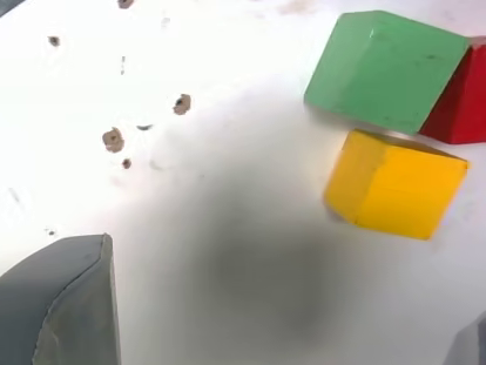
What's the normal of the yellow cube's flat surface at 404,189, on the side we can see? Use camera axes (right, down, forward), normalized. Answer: x=0.22, y=0.31, z=-0.93
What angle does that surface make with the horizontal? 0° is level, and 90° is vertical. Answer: 1 degree
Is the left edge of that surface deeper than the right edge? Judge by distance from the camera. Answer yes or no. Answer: no
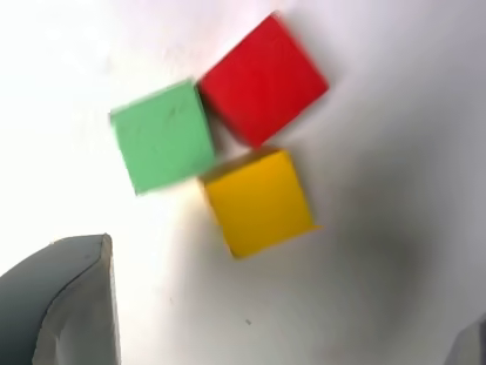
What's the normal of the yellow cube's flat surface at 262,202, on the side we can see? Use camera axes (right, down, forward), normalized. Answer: x=0.20, y=0.14, z=-0.97
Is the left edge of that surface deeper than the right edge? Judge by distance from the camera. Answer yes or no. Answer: no
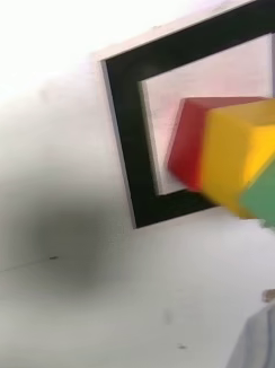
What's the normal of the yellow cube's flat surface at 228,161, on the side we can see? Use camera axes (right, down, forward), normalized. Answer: x=-0.96, y=0.07, z=-0.26
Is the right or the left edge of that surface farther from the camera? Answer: the left edge
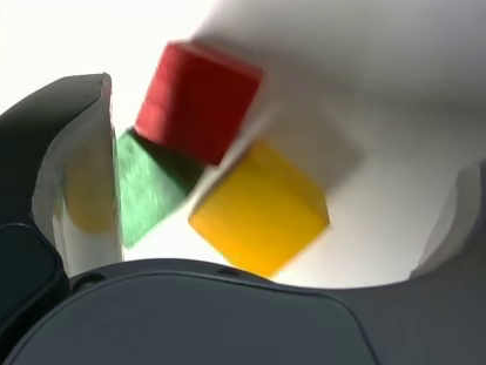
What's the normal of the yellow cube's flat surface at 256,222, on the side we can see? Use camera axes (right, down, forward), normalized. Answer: x=-0.10, y=0.30, z=-0.95
